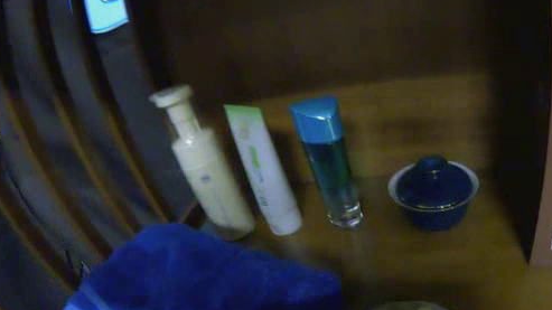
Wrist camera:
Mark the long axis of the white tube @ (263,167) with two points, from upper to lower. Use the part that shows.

(239,101) and (289,233)

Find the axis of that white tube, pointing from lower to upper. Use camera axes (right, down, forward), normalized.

x=-0.28, y=-0.90, z=-0.34

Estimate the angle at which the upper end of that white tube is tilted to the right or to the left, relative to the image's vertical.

21° left.

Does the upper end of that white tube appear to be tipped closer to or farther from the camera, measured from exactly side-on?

Closer.

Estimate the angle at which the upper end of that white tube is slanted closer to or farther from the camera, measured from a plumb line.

5° farther.

